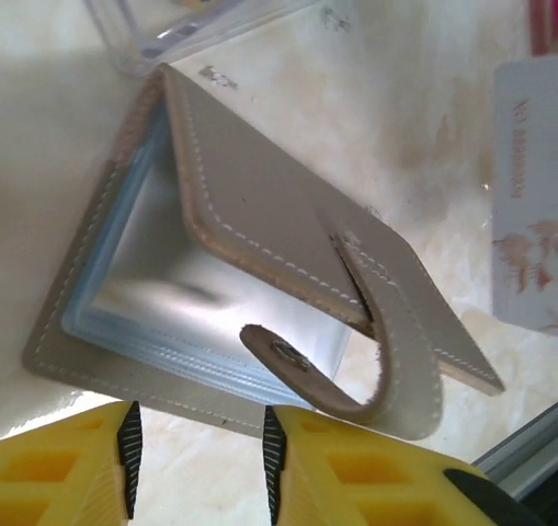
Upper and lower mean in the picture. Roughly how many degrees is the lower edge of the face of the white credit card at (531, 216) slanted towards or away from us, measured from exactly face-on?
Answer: 37 degrees away
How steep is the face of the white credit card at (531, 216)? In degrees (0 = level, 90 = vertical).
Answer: 88 degrees
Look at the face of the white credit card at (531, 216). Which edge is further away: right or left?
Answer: left
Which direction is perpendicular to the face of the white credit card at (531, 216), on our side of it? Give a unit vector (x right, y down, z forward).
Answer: [-0.62, 0.62, -0.48]
